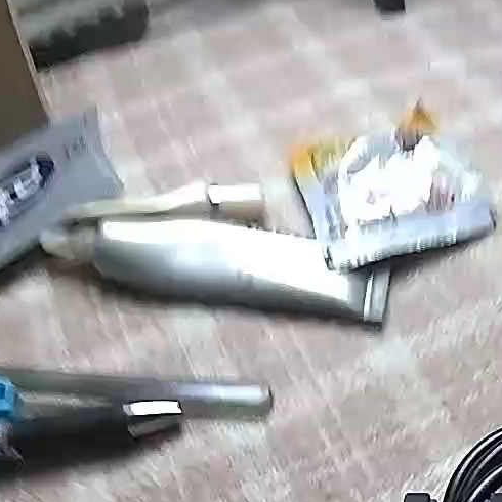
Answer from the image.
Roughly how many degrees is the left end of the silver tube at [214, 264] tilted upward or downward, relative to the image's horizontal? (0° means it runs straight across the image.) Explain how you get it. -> Ends: left [42, 237]; right [388, 295]
Result: 9° upward
